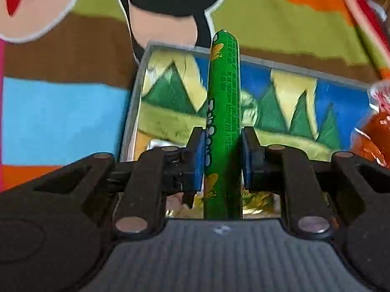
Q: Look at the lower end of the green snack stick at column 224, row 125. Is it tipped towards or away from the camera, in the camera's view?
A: towards
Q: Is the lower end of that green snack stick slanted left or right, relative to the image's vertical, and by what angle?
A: 2° left
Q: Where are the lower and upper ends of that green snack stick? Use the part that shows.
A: column 221, row 219 and column 227, row 30
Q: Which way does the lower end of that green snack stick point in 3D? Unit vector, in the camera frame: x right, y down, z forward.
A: (-0.08, 0.91, -0.40)
